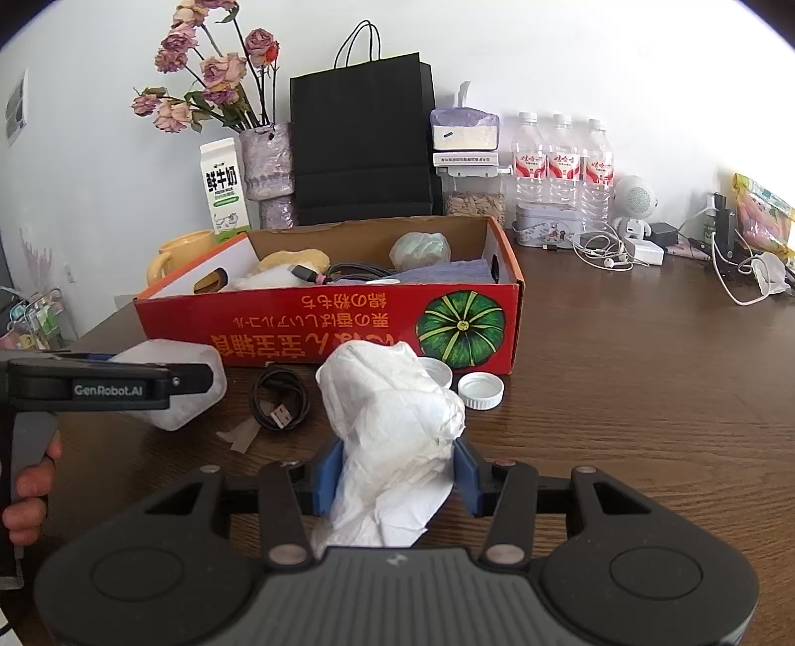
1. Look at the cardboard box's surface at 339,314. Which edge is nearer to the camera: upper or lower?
Upper
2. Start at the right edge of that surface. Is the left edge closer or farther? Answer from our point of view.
Farther
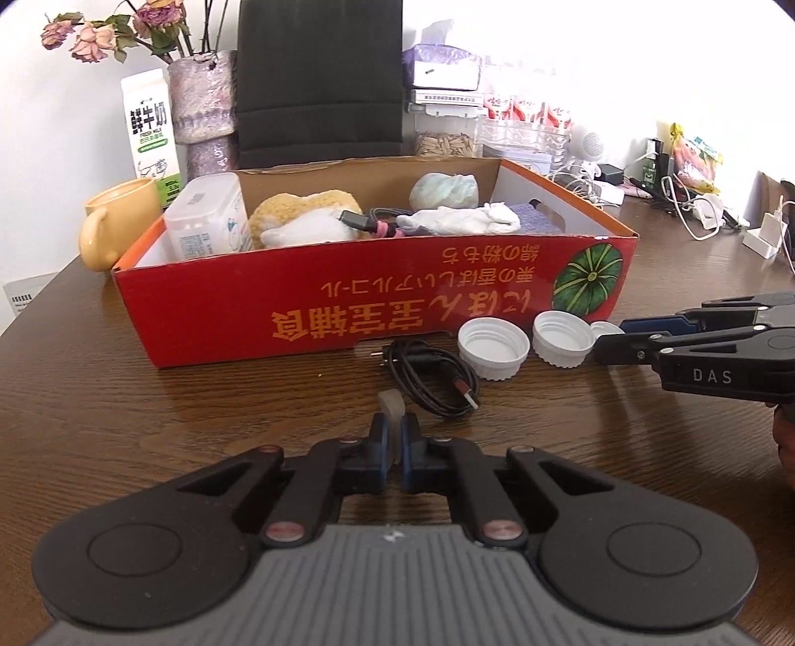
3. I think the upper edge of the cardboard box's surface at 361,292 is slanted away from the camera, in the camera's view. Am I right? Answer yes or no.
No
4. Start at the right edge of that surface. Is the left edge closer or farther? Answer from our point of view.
Closer
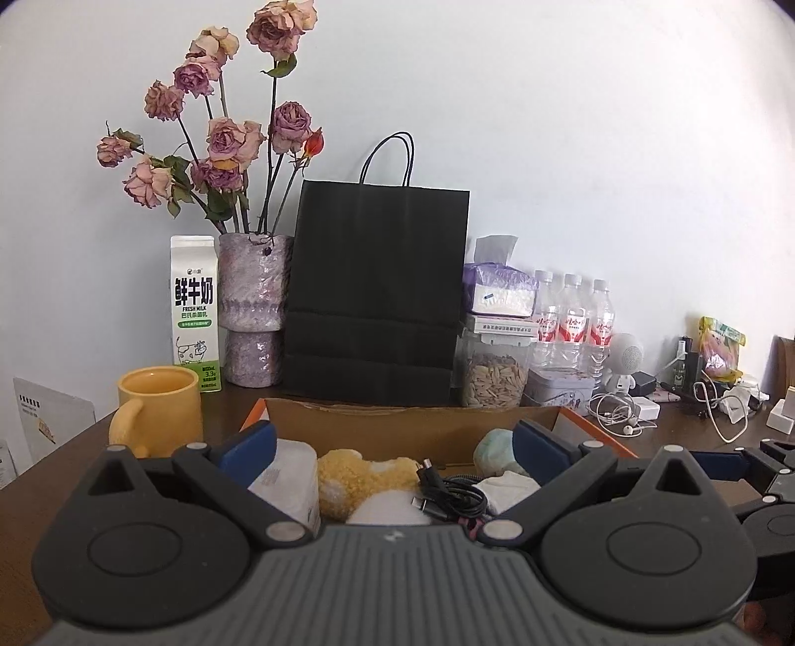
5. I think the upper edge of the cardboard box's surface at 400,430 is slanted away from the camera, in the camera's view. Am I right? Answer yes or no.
No
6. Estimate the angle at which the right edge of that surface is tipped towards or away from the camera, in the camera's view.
9° away
